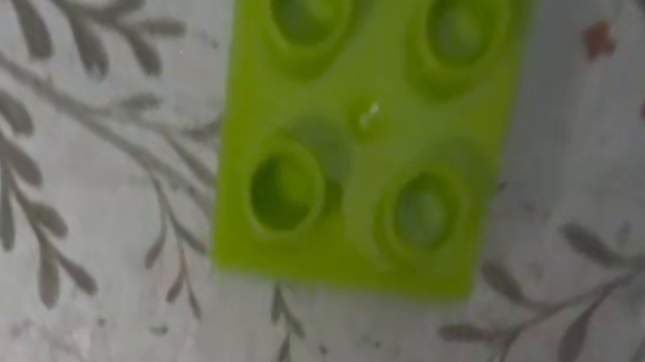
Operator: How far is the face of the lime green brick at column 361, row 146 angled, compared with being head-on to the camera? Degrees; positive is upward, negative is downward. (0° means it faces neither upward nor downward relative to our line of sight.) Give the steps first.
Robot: Normal (right, down, forward): x=0.05, y=-0.13, z=-0.99
Result: 9
